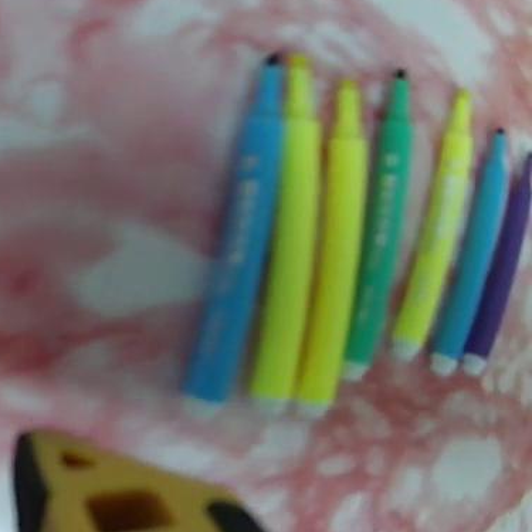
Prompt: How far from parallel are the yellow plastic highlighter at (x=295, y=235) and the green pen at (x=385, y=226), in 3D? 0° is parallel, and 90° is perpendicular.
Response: 9 degrees

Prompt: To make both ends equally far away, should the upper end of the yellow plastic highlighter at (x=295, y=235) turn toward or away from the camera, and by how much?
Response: turn it toward the camera by 7 degrees

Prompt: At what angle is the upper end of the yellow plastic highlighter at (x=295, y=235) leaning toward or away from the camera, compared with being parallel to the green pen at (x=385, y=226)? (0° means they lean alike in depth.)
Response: toward by 7 degrees

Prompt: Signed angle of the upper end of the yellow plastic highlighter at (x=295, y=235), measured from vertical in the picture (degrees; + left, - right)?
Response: -6

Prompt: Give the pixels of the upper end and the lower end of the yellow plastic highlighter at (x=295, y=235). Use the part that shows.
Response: (x=301, y=56) and (x=264, y=411)

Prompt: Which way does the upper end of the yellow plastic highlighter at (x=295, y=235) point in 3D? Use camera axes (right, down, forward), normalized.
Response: [0.12, -0.99, 0.05]

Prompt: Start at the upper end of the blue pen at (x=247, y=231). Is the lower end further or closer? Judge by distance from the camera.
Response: closer

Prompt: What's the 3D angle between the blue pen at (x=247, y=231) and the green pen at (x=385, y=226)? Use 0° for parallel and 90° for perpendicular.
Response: 4 degrees

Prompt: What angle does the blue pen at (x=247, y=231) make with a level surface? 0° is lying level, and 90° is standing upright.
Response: 1 degree

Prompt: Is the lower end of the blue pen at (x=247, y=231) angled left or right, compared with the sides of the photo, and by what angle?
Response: left by 12 degrees

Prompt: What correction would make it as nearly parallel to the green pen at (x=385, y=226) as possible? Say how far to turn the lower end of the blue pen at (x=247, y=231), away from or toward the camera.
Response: turn it toward the camera by 4 degrees

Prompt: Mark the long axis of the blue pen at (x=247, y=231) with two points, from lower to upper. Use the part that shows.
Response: (x=200, y=405) and (x=272, y=53)

